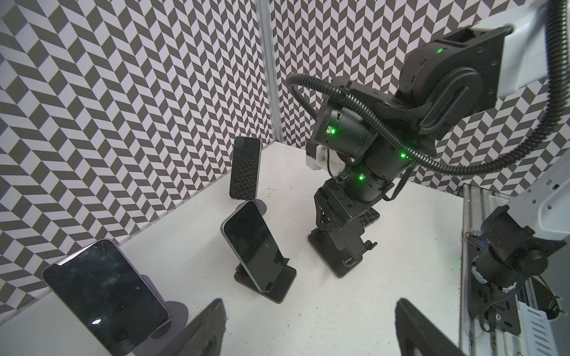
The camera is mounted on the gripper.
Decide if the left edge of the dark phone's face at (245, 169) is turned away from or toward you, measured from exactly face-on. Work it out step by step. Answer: Normal (right, down, forward): [-0.20, 0.03, -0.98]
Result: Away.
